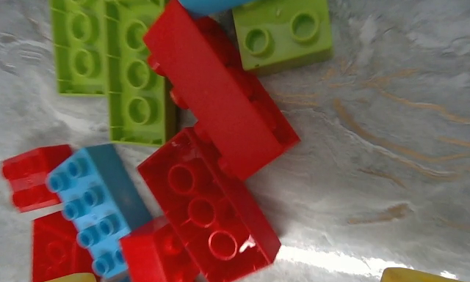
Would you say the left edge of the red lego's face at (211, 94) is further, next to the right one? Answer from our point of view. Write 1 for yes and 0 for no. 1
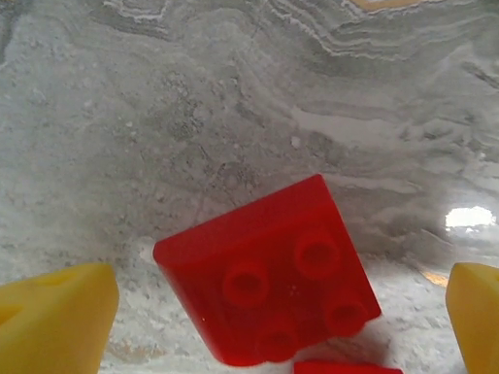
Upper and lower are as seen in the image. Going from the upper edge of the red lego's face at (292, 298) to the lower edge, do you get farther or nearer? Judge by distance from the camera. Farther
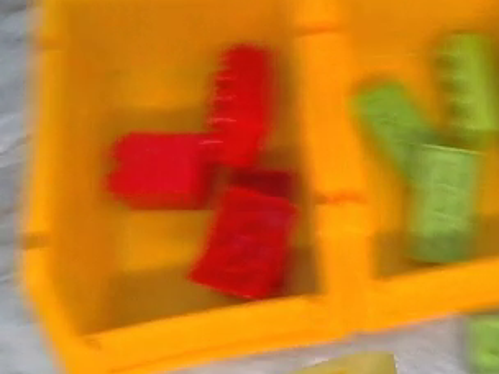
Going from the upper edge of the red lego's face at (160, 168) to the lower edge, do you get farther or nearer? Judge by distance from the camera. Nearer
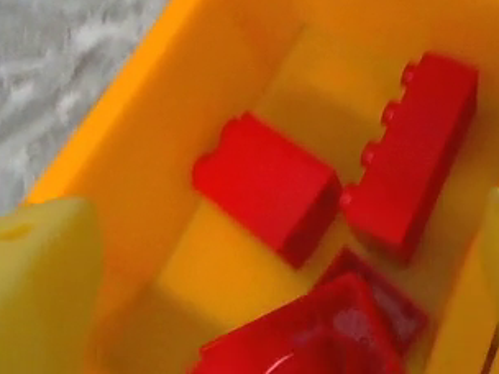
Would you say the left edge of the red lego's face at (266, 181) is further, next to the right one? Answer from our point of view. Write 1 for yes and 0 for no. 1
